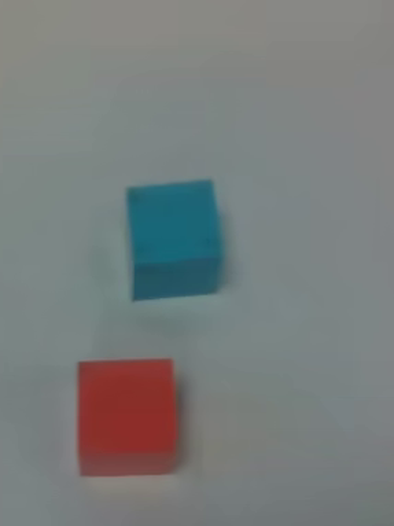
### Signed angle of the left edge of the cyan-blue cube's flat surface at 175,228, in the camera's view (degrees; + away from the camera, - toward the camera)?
-4

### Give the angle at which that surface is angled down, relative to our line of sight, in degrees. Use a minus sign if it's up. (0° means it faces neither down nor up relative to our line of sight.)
-30

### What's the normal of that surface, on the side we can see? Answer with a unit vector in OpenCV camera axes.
(0.08, -0.46, -0.89)

